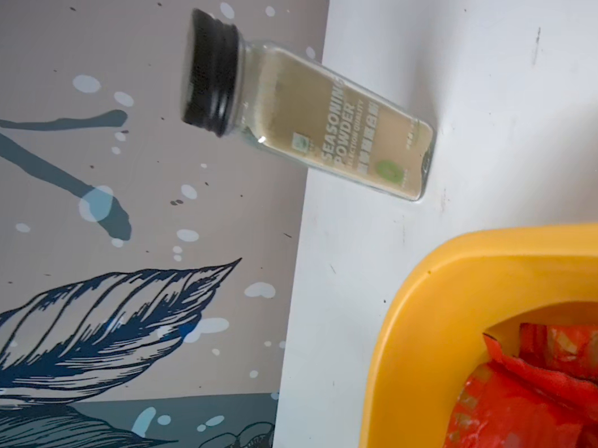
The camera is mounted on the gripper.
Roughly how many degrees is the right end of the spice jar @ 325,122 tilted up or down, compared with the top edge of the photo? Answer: 23 degrees down
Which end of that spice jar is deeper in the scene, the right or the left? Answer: right
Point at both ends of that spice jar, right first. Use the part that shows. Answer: 430,166 and 185,63
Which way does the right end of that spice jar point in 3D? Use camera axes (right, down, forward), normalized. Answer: [0.97, 0.18, 0.19]
